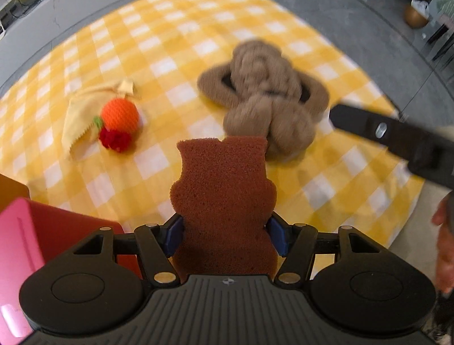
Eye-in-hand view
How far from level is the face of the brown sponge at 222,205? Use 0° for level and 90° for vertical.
15 degrees
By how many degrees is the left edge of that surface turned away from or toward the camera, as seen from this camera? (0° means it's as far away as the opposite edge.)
3 degrees away
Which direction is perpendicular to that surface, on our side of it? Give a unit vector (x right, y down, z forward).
[-0.03, -0.03, -1.00]
